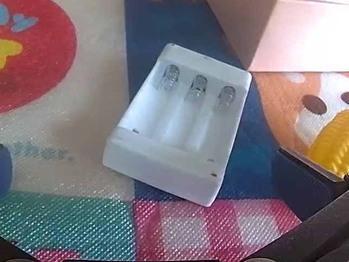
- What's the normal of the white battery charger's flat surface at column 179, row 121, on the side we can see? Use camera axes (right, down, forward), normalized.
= [0.22, -0.67, -0.71]
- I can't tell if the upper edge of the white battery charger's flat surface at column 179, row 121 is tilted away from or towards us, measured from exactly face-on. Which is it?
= Away from us
